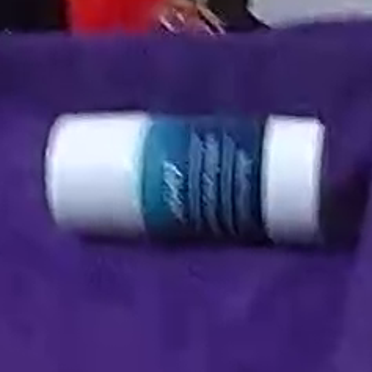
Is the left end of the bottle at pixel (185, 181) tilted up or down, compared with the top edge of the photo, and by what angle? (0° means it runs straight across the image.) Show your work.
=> Ends: left (45, 179); right (325, 188)
Result: 2 degrees up.
